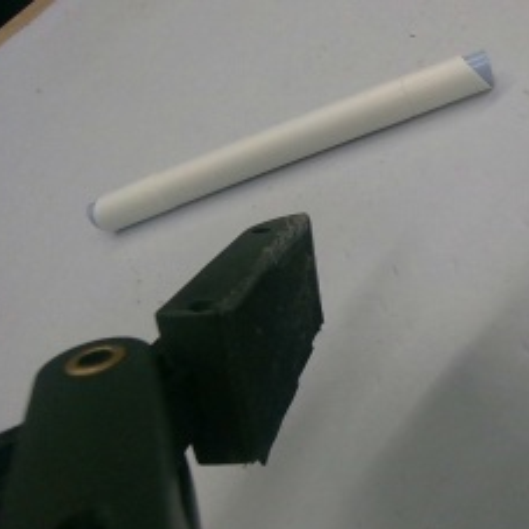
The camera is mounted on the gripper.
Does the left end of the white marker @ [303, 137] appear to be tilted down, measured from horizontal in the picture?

yes

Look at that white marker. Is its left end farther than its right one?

yes

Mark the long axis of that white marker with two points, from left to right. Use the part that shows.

[90, 219] and [490, 66]

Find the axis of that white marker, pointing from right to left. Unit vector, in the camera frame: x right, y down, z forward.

x=-0.83, y=0.32, z=0.45

